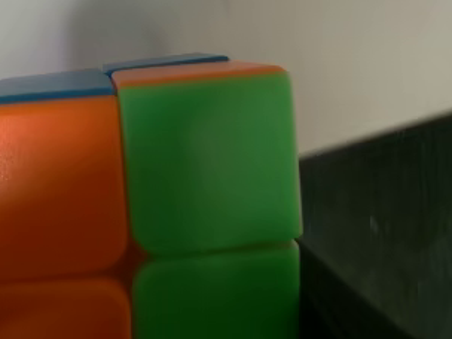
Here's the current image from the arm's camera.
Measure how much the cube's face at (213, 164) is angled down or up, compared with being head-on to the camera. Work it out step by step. Normal (right, down, forward): [0.23, 0.21, -0.95]
Result: 12 degrees down
